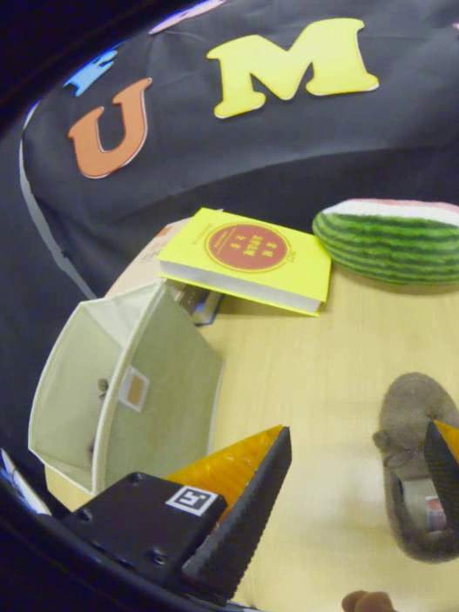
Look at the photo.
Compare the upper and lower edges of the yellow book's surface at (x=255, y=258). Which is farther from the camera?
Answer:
The upper edge
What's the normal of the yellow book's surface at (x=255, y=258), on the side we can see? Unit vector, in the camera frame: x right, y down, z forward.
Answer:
x=0.06, y=-0.62, z=-0.78
